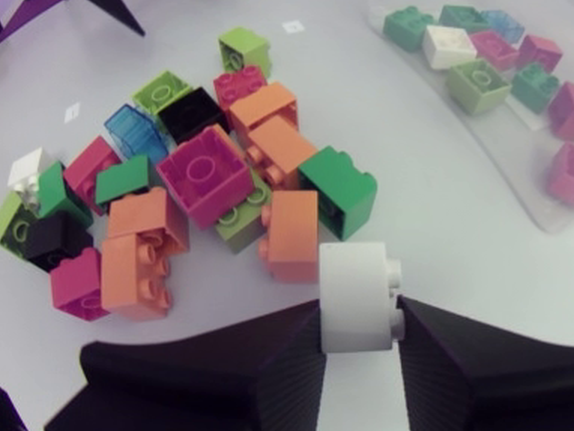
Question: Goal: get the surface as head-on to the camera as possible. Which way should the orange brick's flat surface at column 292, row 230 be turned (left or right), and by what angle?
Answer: Turn it right by 5 degrees

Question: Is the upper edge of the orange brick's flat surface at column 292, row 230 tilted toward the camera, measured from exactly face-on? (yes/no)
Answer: No

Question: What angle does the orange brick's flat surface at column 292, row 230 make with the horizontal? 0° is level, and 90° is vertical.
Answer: 1 degree

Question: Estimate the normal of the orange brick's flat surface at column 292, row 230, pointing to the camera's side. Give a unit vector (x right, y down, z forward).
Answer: [-0.09, -0.47, -0.88]

